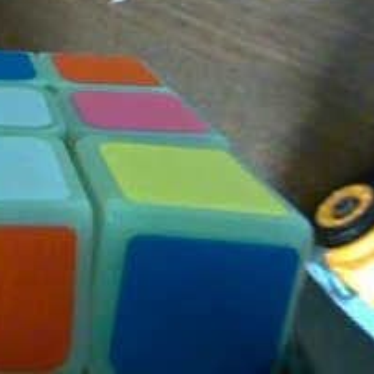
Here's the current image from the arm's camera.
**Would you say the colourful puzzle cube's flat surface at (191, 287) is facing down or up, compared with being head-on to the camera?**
Down.

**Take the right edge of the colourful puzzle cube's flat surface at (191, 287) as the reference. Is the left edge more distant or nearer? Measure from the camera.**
Nearer.

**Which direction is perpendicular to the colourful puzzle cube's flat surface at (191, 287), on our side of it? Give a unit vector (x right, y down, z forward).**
(0.28, 0.48, -0.83)

